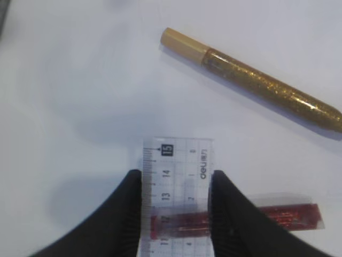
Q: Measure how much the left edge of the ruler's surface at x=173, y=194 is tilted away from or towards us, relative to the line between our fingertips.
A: 1° away.
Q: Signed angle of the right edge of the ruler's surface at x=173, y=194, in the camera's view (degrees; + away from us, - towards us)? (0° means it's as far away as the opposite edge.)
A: -1
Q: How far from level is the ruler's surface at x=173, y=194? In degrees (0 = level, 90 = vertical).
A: 11°.
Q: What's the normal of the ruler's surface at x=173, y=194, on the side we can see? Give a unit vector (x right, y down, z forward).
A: [-0.03, 0.06, -1.00]
